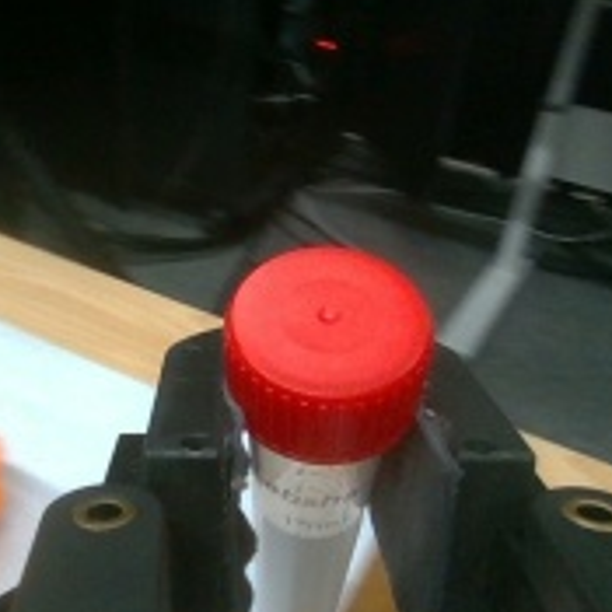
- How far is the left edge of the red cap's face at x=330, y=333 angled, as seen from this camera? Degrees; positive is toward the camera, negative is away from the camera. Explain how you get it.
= Normal (right, down, forward): x=0.10, y=-0.58, z=-0.81
Result: 9
